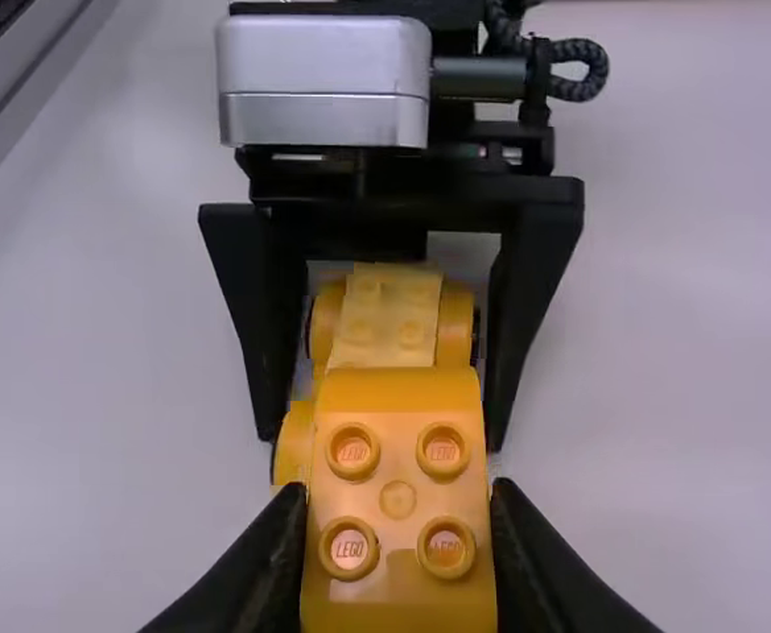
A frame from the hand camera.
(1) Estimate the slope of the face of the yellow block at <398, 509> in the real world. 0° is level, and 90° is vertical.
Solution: 7°
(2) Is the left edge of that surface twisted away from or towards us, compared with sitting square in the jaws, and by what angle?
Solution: 2° away
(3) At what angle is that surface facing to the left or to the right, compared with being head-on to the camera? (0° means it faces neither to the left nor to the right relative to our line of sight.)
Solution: 3° left
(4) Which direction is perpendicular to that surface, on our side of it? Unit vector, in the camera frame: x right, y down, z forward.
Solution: [-0.08, -0.46, -0.88]
